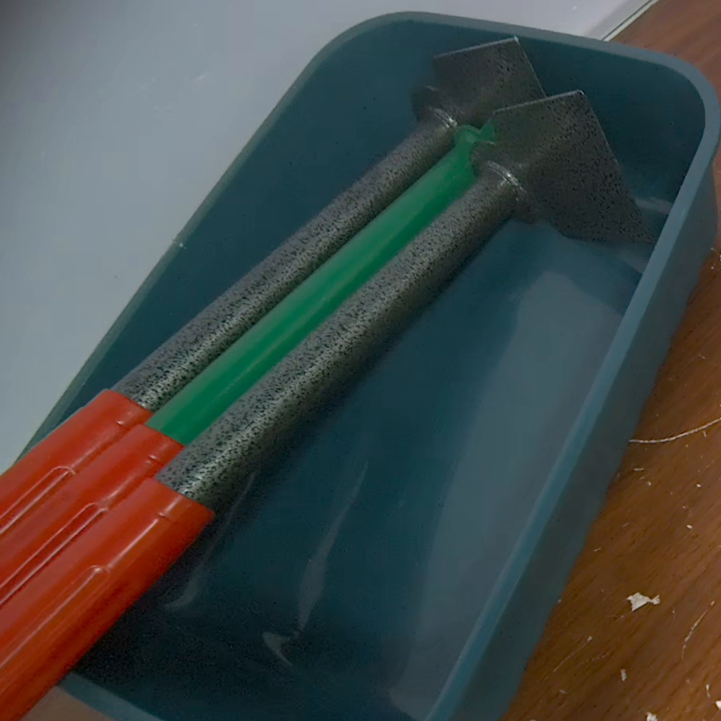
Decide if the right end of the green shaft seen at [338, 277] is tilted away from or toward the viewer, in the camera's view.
Away.

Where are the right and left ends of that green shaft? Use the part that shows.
[489, 142] and [164, 434]

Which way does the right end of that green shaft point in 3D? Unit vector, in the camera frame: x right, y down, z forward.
[0.63, -0.72, 0.30]

